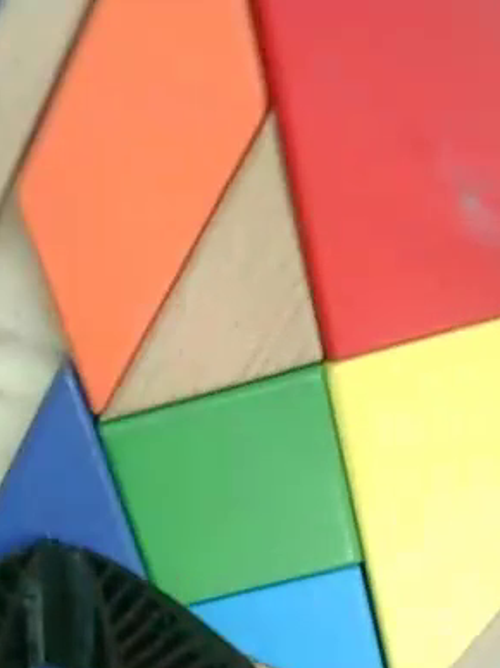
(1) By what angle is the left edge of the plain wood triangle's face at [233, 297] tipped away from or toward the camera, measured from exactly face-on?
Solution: 6 degrees toward the camera
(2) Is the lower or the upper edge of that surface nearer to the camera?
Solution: the upper edge
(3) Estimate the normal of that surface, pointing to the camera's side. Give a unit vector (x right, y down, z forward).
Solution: x=0.12, y=0.27, z=-0.95
